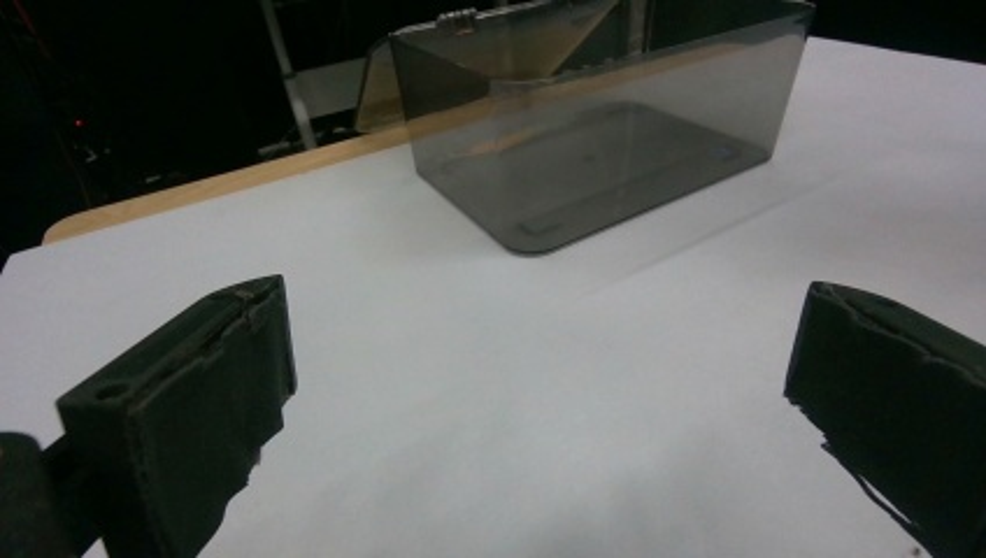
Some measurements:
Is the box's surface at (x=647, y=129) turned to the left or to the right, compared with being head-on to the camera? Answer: To the right.
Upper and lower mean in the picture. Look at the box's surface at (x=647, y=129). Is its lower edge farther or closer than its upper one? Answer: Farther.
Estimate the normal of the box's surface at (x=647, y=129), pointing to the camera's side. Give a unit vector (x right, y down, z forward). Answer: (0.49, 0.51, -0.71)
